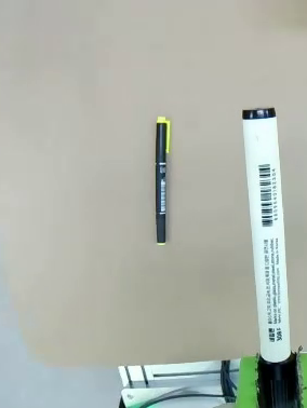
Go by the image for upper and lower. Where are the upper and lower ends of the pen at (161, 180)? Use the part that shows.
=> (163, 117) and (160, 244)
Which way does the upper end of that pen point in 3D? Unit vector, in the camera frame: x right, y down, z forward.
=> (0.00, -0.99, -0.13)
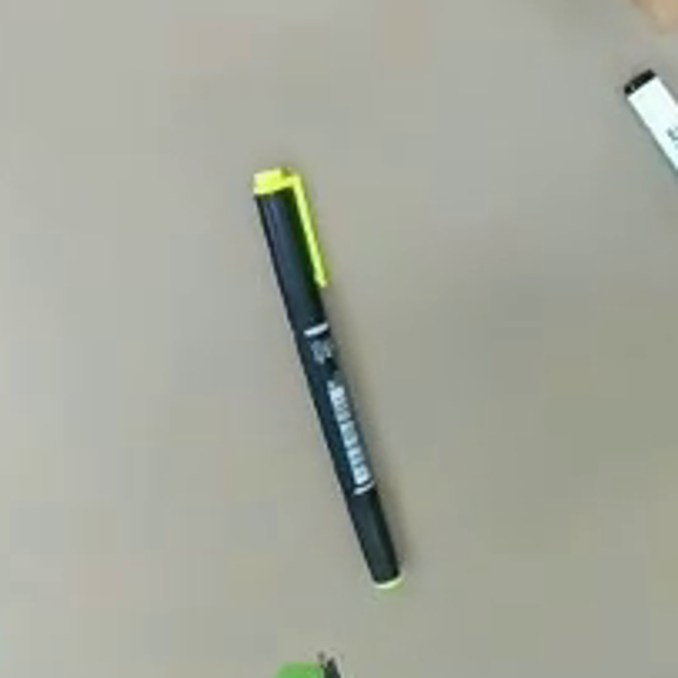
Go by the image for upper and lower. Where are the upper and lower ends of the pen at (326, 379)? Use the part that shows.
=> (272, 169) and (387, 587)
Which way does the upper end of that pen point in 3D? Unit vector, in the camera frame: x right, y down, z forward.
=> (-0.25, -0.94, -0.24)
